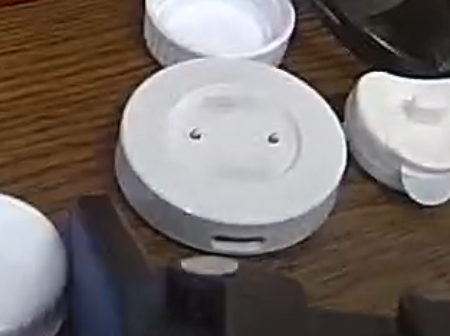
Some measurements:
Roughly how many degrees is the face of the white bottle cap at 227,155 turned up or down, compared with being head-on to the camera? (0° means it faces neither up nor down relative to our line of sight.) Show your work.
Normal (right, down, forward): x=0.17, y=-0.64, z=-0.75
Result: 41° up.

